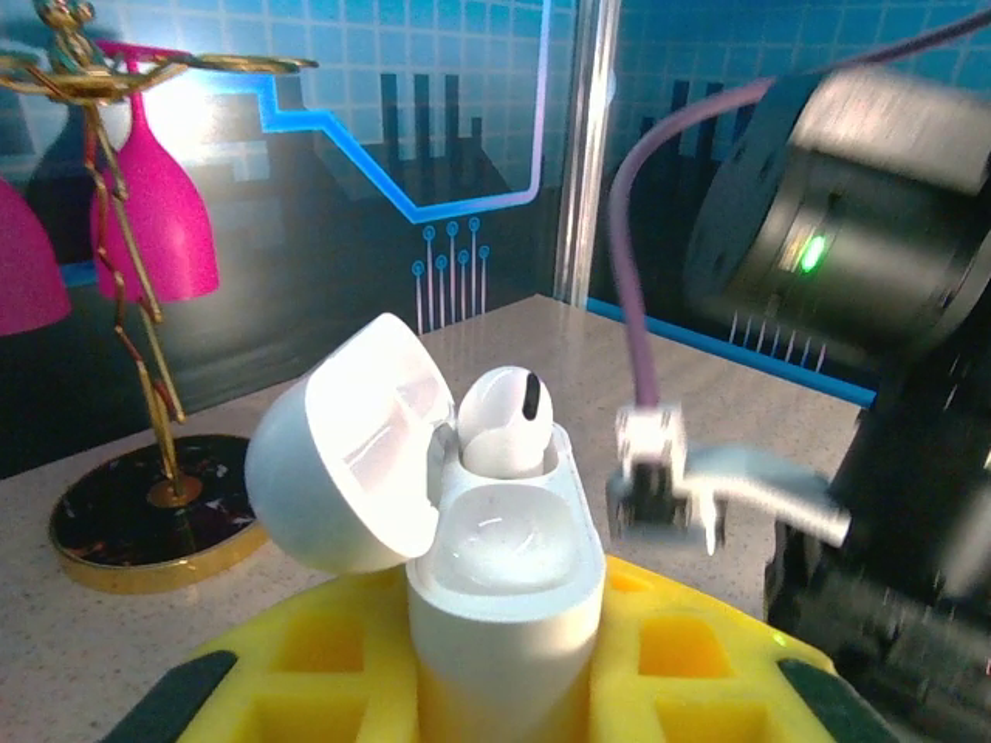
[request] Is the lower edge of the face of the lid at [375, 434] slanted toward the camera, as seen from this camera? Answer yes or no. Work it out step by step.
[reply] Normal (right, down, forward): x=0.84, y=-0.53, z=-0.12
Result: yes
